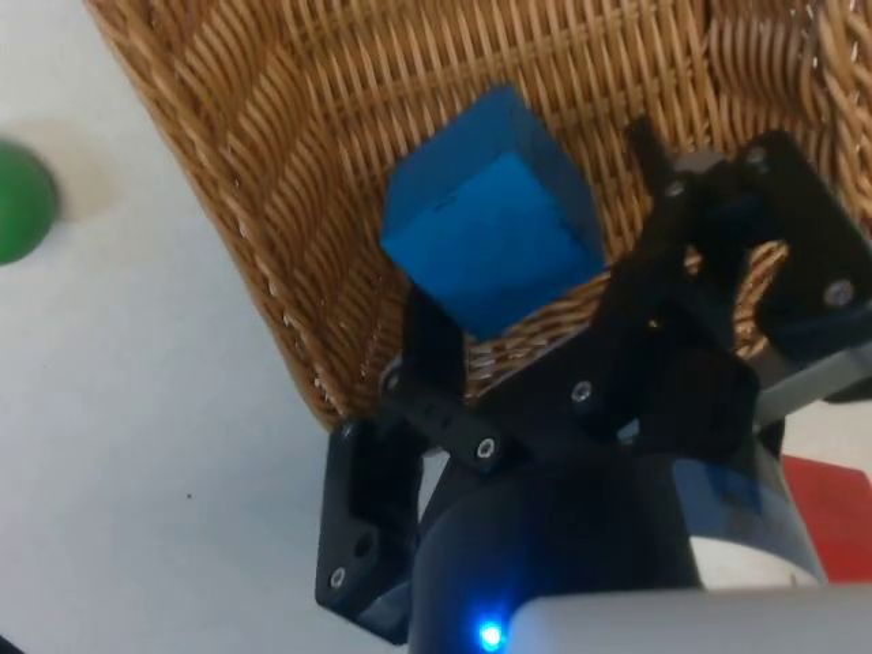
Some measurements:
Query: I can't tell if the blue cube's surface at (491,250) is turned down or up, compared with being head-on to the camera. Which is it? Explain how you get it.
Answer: Normal (right, down, forward): x=-0.04, y=0.59, z=-0.80
Result: down
